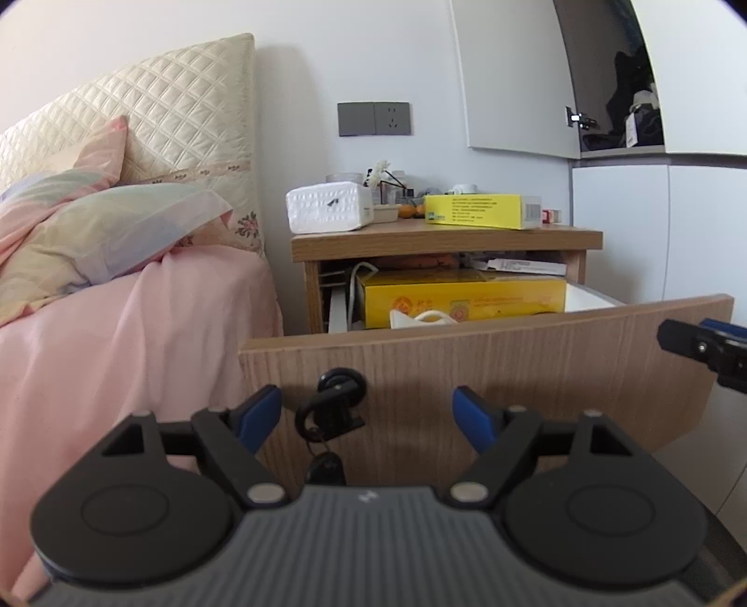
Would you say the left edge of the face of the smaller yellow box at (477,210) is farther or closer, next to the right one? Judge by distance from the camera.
farther
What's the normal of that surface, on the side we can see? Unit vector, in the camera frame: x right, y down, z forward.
(-0.82, 0.19, -0.53)
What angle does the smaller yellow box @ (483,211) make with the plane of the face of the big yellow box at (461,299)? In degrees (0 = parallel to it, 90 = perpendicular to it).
65 degrees
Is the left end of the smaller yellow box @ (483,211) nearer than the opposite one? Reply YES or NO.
NO
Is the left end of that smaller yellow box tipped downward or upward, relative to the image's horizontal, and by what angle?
upward by 2 degrees
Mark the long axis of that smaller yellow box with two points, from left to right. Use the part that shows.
(424,210) and (542,214)
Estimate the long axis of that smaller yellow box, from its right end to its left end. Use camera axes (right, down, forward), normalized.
(-0.59, -0.19, 0.79)
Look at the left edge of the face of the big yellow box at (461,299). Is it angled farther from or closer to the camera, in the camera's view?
closer to the camera
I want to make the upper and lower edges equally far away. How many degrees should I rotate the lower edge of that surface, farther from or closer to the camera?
turn it closer to the camera by 10 degrees
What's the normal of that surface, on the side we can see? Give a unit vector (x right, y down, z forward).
(0.20, 0.17, -0.97)
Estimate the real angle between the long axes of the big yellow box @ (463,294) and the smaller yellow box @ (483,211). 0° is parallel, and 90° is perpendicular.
63 degrees
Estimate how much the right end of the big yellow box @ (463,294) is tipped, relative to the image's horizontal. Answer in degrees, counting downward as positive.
1
